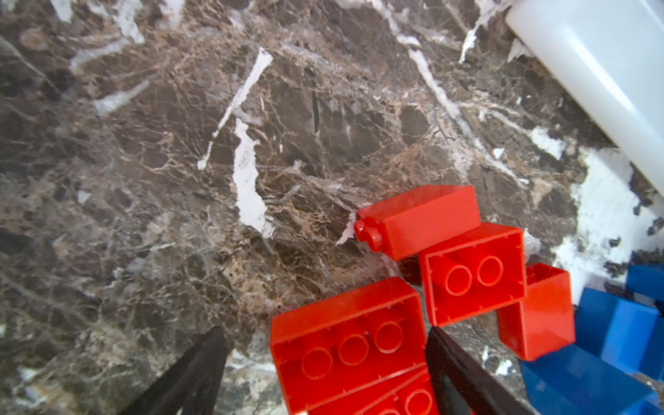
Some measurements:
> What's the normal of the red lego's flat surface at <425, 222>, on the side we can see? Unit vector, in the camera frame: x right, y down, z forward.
[0.19, 0.06, -0.98]
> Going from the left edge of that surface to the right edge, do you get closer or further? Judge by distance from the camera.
further
